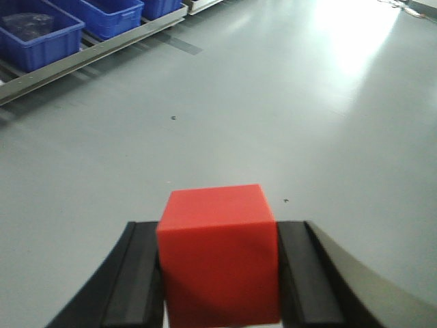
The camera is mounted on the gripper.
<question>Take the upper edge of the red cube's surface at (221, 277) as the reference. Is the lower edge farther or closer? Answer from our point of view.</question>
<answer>Farther.</answer>
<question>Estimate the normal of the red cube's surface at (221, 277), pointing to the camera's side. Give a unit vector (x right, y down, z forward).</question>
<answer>x=0.04, y=0.38, z=-0.92</answer>
